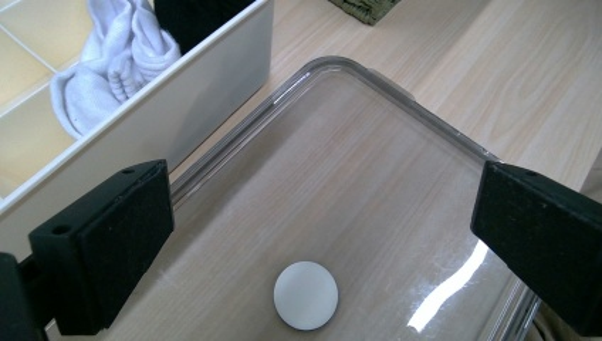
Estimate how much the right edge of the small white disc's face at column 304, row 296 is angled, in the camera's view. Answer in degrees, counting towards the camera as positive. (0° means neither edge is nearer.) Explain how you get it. Normal (right, down, forward): x=0.03, y=-0.37, z=-0.93
Result: -2
